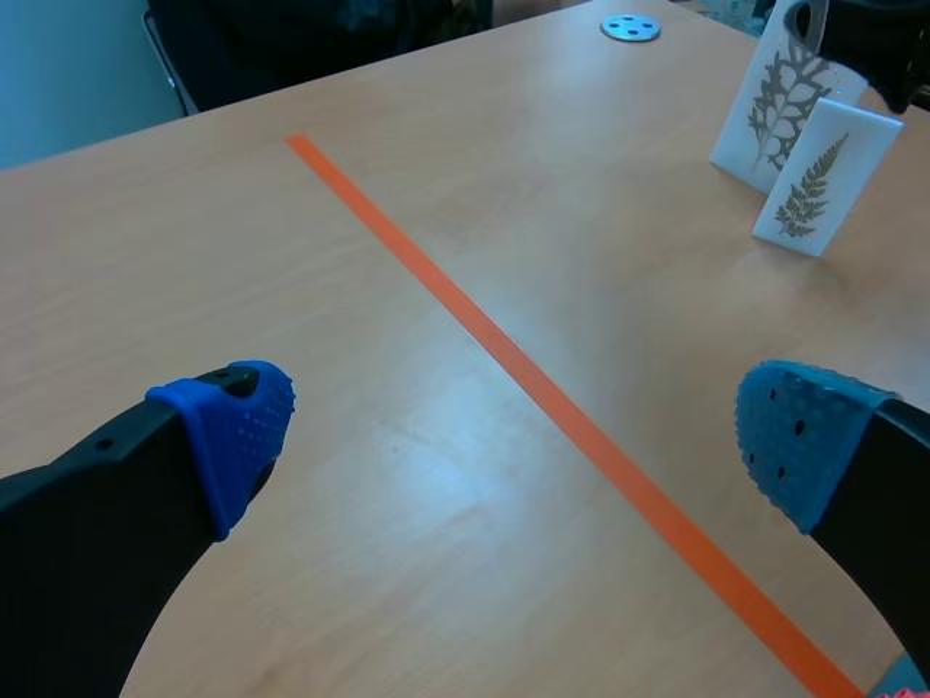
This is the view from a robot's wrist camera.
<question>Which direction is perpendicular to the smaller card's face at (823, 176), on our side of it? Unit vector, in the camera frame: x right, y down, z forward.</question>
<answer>x=-0.53, y=0.63, z=-0.58</answer>
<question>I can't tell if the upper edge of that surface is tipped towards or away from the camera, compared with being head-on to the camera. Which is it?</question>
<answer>Towards.</answer>
